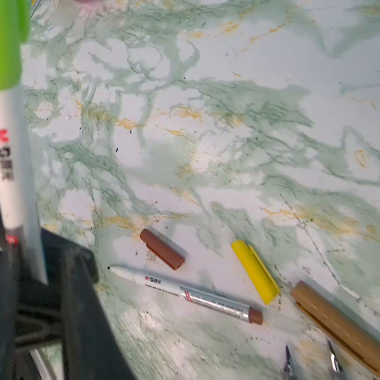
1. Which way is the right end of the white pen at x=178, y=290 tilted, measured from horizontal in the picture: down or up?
down
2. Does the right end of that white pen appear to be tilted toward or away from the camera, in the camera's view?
toward
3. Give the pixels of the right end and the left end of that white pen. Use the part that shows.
x=262, y=317 and x=107, y=266
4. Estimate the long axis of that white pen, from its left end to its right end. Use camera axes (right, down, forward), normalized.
[0.94, 0.05, -0.34]
